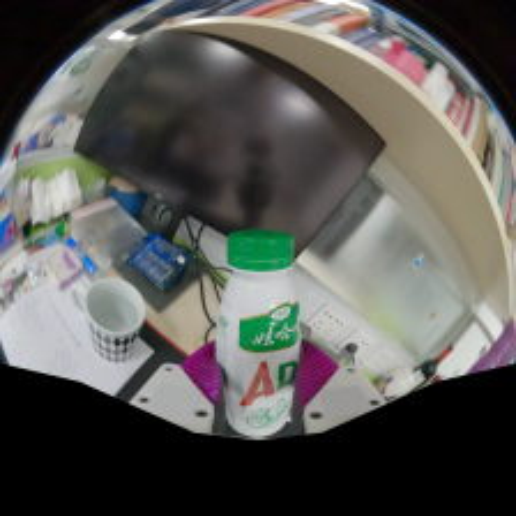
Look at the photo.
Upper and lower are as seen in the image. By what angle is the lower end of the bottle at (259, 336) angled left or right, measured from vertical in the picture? left by 2°
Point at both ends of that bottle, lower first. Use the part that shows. (255, 436) and (262, 232)
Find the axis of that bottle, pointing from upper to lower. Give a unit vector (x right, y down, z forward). (-0.03, 1.00, 0.06)
